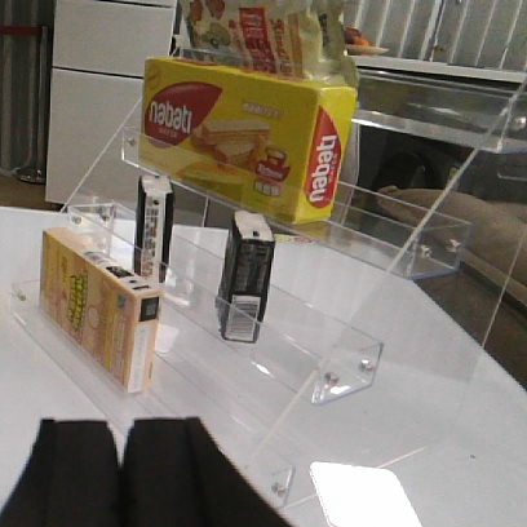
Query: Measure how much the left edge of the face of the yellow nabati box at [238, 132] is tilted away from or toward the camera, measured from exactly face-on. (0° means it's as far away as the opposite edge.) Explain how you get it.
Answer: Normal (right, down, forward): (-0.70, 0.13, -0.70)
Result: 47° away.
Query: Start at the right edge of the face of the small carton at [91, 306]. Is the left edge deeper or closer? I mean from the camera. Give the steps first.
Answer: Normal (right, down, forward): (-0.71, 0.10, -0.70)
Result: Deeper.
